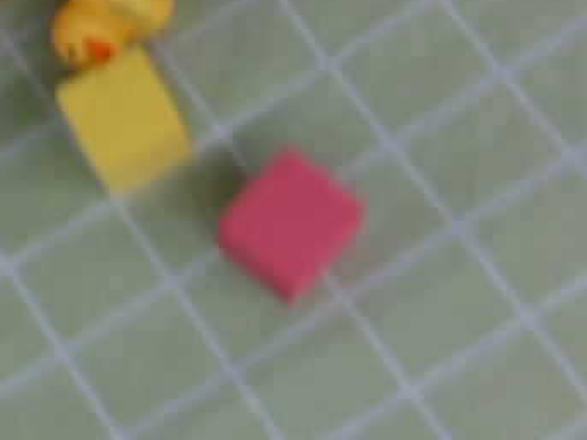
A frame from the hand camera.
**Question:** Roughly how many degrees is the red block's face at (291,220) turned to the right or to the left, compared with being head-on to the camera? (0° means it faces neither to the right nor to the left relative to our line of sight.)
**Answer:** right by 2°

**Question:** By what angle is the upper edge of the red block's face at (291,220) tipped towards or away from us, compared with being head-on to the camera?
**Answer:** away by 15°

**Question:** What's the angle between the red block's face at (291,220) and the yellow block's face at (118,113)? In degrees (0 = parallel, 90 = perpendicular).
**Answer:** 4°

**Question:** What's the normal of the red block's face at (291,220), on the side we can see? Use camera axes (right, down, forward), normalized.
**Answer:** x=0.04, y=-0.27, z=-0.96

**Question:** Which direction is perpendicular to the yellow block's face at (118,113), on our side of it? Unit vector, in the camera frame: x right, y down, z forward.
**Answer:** x=0.01, y=-0.20, z=-0.98

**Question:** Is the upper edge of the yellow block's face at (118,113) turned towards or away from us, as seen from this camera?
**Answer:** away

